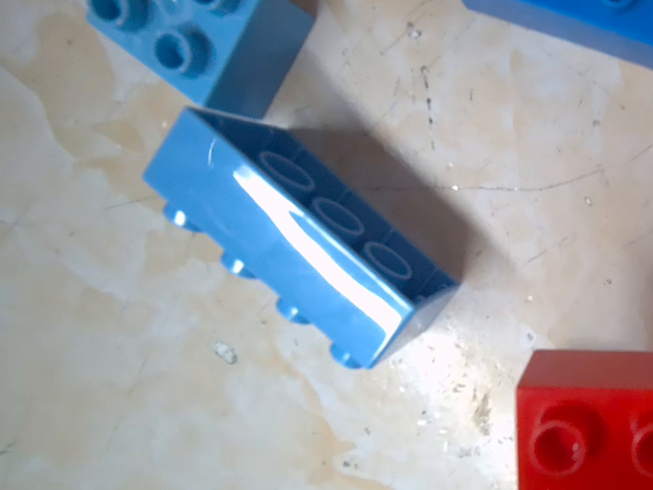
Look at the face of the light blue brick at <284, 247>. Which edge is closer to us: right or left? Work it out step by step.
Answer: Normal (right, down, forward): (-0.51, 0.07, -0.86)
Result: Right
